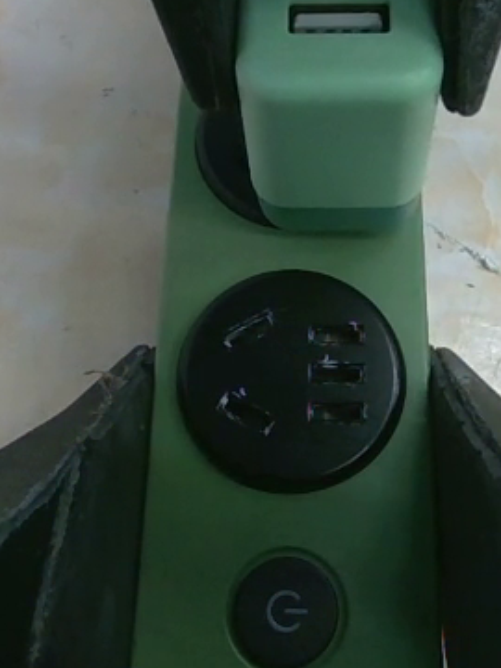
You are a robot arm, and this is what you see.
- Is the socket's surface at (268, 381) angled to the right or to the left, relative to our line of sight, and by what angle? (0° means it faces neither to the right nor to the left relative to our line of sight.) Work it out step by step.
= Normal (right, down, forward): (-0.07, -0.32, -0.94)
Result: 3° to the left.
